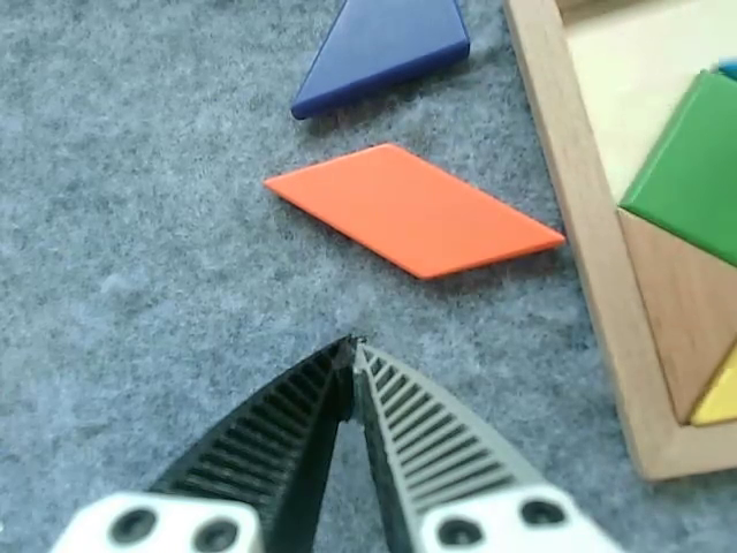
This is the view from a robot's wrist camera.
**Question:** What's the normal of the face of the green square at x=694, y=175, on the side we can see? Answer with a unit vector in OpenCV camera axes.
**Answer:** x=-0.19, y=-0.05, z=-0.98

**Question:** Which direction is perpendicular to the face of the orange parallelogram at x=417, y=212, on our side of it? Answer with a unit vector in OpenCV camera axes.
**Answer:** x=-0.17, y=-0.04, z=-0.98

